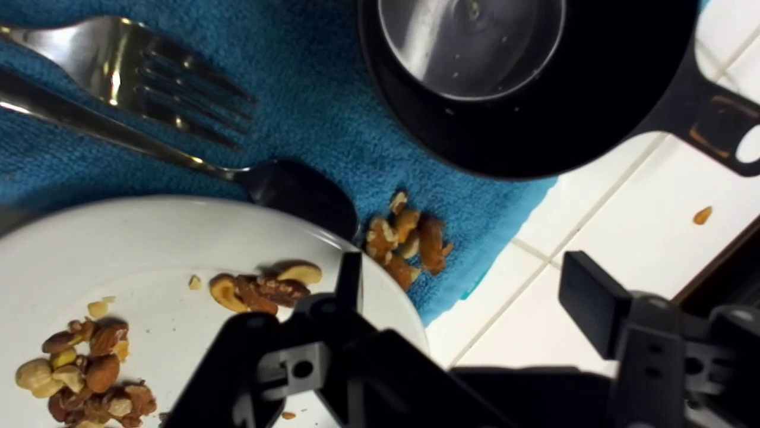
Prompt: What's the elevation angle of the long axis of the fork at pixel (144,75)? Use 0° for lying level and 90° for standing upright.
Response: 2°

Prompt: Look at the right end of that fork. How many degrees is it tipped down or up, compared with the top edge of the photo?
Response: Down by 21°

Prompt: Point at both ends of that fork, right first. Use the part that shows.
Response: (252,116) and (1,19)

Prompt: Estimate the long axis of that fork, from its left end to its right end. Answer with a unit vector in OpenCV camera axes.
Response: [0.87, 0.29, 0.39]

